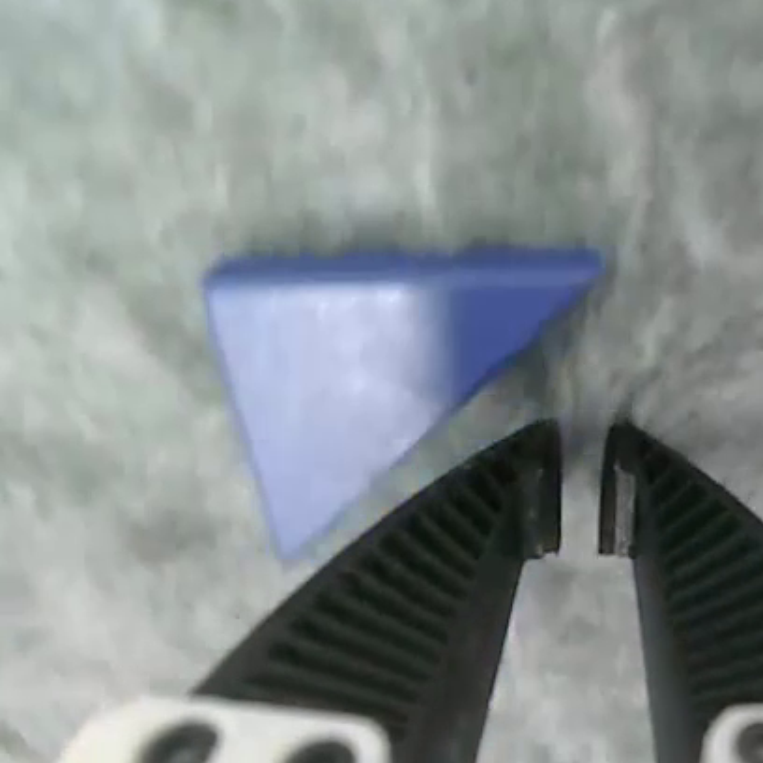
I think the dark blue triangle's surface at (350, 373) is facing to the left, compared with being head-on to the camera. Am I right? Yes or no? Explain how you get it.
Normal (right, down, forward): (-0.25, 0.48, -0.84)
Result: yes
